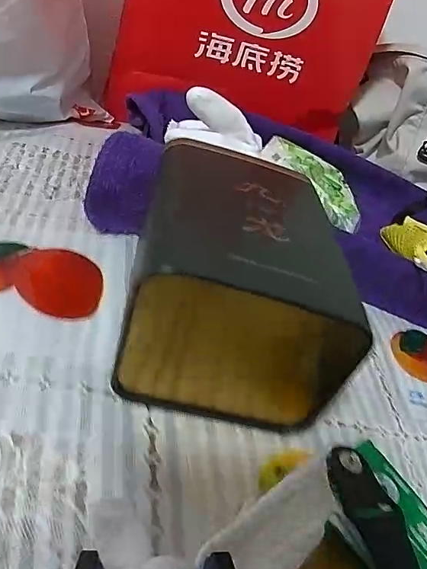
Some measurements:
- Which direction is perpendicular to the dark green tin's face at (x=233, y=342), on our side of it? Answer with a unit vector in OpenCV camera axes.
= [0.01, 0.59, -0.81]
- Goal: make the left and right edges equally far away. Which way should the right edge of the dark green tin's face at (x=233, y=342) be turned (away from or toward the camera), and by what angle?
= Turn it 2 degrees toward the camera.
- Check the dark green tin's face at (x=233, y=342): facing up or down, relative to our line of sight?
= Down.
